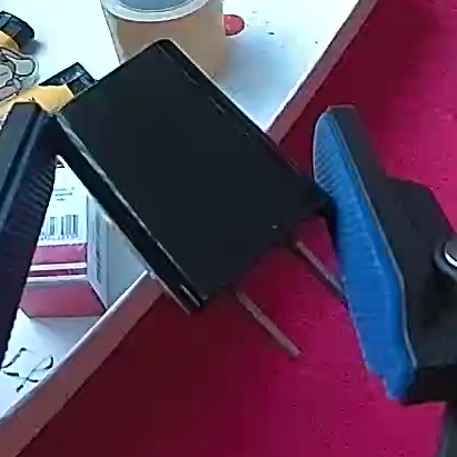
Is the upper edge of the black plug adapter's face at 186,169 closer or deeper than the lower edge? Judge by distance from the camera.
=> deeper
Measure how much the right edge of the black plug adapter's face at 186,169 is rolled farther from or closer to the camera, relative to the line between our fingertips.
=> closer to the camera by 3°
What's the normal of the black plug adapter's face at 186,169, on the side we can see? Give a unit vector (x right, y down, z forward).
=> x=0.01, y=-0.23, z=-0.97
